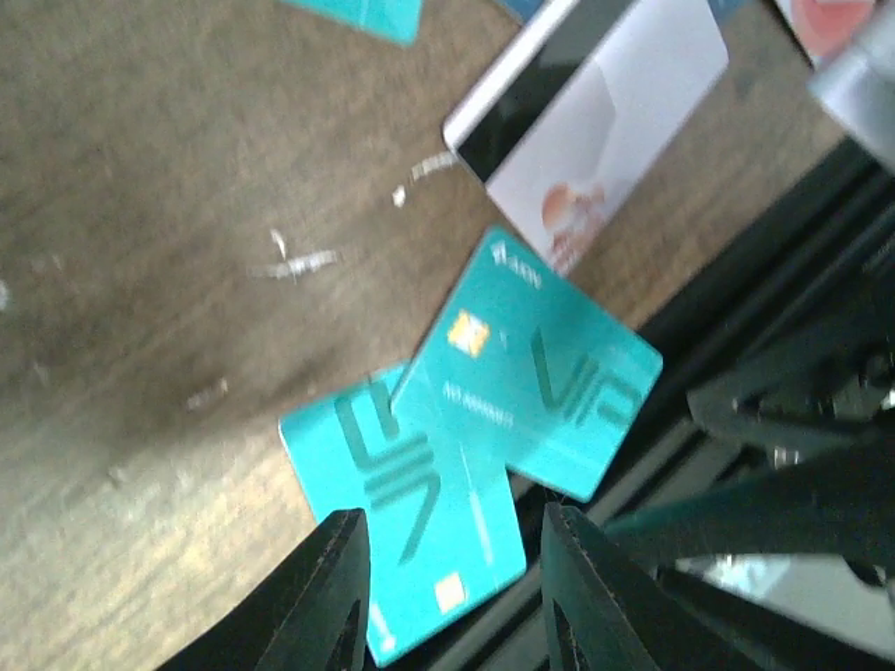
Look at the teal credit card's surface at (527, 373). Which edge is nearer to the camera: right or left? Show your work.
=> Normal (right, down, forward): (0.48, 0.25, -0.84)
Result: The left edge.
